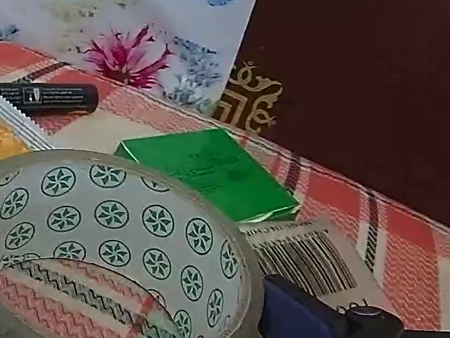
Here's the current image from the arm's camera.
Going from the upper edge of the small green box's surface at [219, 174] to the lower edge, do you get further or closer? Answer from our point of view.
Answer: Closer
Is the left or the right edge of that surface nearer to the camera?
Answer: The left edge
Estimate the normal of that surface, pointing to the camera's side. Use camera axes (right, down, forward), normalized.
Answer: (0.33, -0.79, -0.52)
